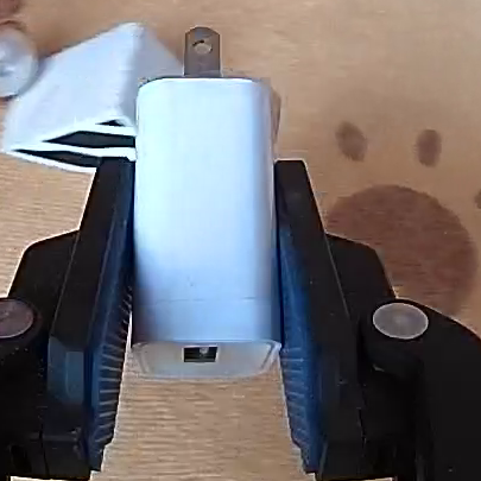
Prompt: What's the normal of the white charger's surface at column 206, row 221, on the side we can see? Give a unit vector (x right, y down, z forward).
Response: (0.07, -0.26, -0.96)

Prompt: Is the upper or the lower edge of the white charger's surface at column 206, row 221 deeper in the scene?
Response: The upper edge.

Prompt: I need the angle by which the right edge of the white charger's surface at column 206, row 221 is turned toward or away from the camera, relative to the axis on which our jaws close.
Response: 0°.

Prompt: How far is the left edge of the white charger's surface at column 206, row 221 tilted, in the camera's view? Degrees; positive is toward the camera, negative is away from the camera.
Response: 2

